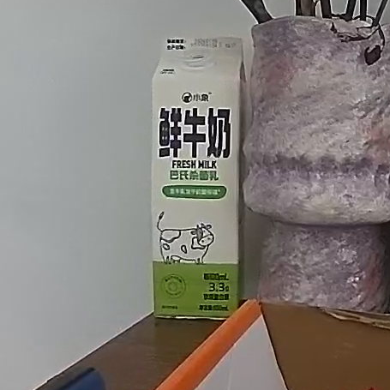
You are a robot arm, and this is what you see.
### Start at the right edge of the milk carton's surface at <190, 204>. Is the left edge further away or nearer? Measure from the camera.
further away

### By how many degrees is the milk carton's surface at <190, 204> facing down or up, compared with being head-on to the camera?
down by 8°

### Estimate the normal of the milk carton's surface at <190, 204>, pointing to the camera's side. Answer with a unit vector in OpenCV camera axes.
x=-0.16, y=0.12, z=-0.98

